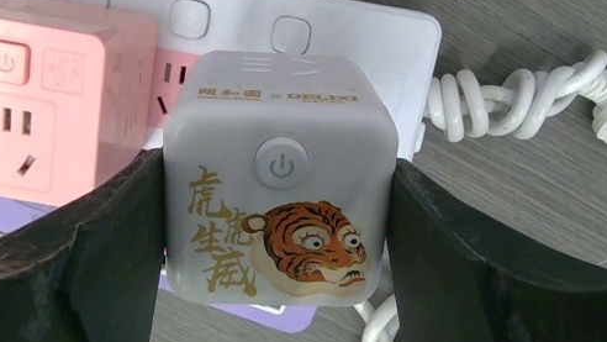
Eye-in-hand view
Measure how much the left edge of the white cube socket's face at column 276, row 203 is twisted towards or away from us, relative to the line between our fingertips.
1 deg towards
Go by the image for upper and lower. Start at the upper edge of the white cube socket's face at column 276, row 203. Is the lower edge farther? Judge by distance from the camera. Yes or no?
yes
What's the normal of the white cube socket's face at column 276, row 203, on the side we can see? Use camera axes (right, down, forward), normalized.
[0.04, 0.30, -0.95]
